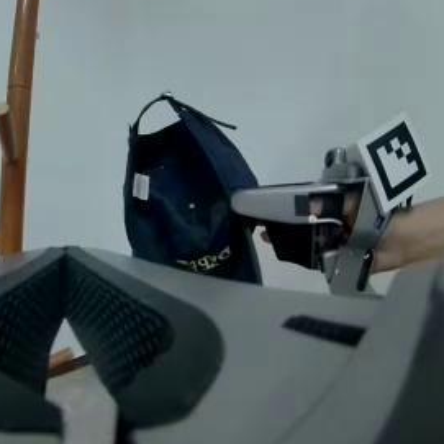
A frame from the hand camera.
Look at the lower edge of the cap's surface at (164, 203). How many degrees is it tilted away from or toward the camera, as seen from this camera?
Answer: 5° away.
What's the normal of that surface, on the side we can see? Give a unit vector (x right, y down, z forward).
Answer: (0.03, 0.15, -0.99)
